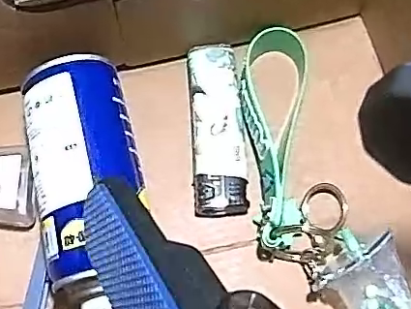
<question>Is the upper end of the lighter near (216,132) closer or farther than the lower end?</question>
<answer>Farther.</answer>
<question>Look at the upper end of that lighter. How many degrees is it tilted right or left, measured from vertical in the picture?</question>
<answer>5° left.</answer>
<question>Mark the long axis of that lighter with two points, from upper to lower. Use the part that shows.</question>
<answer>(207,46) and (222,217)</answer>
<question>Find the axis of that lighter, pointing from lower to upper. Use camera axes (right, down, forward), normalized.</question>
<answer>x=-0.09, y=-0.94, z=0.34</answer>
